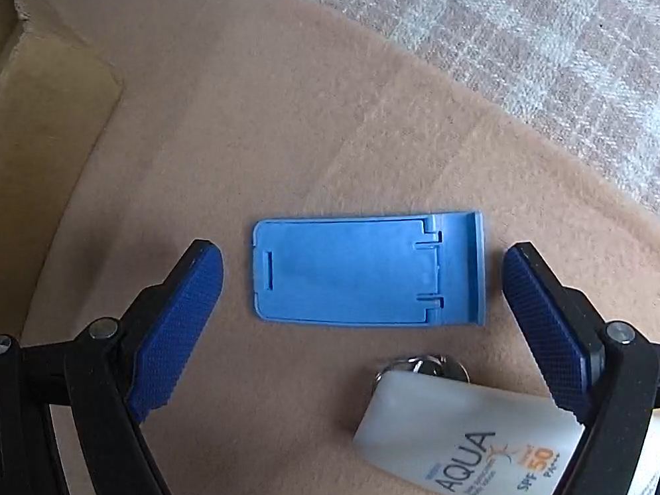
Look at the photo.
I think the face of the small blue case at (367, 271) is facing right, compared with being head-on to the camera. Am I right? No
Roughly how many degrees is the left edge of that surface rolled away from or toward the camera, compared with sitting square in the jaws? Away by 12 degrees
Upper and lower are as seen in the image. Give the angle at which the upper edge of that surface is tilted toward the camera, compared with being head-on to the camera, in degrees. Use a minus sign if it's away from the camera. 7
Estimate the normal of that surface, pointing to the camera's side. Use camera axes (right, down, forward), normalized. [-0.28, 0.05, -0.96]
